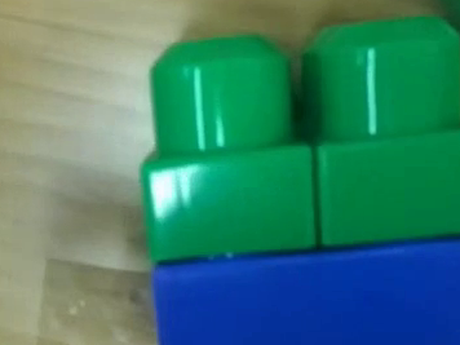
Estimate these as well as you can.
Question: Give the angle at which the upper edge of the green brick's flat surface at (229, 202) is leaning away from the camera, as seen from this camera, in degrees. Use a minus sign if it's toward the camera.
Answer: -10

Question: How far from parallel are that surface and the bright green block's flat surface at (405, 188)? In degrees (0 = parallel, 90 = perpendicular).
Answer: 1 deg

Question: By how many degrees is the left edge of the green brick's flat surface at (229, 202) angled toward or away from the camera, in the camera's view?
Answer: away by 1 deg

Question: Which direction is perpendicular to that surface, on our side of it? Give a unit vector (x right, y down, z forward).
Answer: [-0.02, 0.15, -0.99]

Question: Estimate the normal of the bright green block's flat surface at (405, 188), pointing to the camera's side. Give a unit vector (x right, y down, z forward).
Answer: [-0.01, 0.14, -0.99]

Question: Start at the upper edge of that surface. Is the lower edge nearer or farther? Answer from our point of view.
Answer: farther

